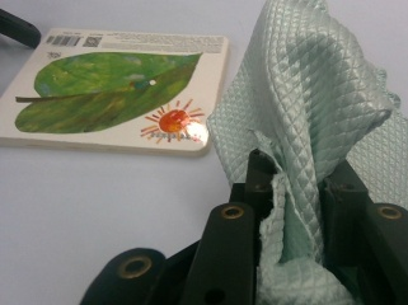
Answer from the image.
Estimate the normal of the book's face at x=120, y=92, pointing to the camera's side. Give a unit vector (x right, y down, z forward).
(-0.19, -0.49, -0.85)
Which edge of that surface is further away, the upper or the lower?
upper
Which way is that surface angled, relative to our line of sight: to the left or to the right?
left
